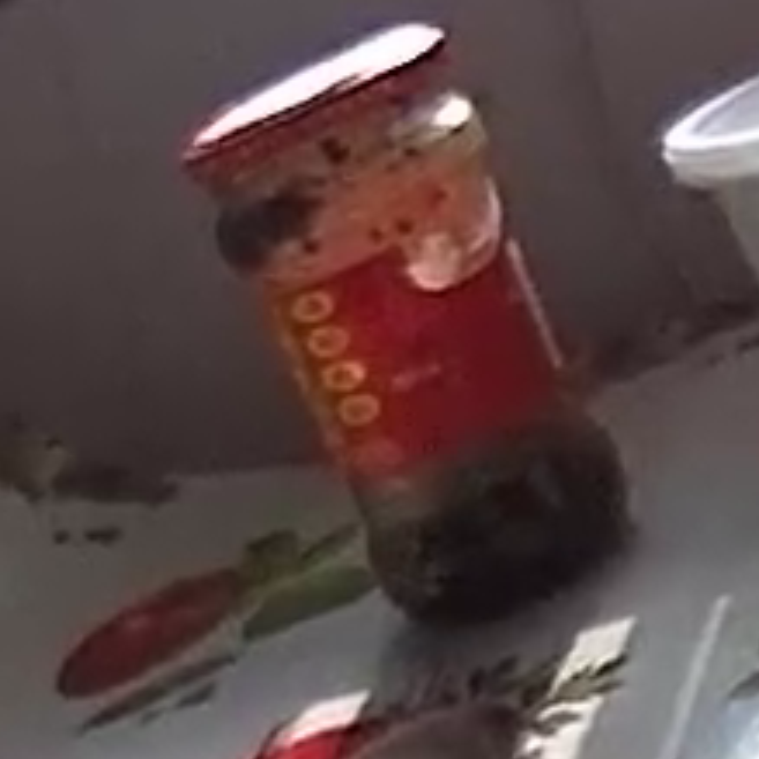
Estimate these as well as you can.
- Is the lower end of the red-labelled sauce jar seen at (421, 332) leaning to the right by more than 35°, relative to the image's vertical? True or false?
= False
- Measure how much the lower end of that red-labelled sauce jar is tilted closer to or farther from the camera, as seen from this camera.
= Farther by 12°
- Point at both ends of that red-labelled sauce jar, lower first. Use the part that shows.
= (542, 598) and (306, 66)
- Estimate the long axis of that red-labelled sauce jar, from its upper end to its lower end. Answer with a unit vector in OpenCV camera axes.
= [0.43, 0.88, 0.21]
